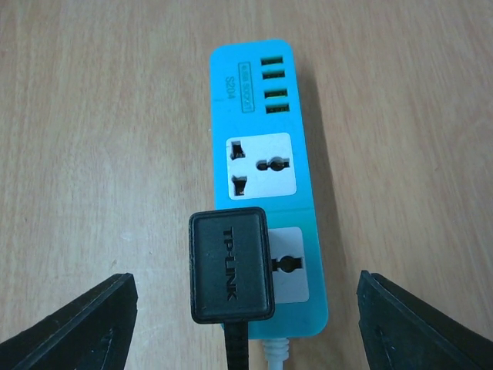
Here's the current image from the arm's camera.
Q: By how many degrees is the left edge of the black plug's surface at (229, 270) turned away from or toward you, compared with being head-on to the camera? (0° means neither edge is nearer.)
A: 7° away from me
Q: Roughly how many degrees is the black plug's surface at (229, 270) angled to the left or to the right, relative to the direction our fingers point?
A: 6° to the left
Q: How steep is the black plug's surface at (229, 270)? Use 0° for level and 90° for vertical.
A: 2°
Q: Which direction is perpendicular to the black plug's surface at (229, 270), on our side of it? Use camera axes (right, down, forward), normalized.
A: [-0.07, -0.32, -0.94]
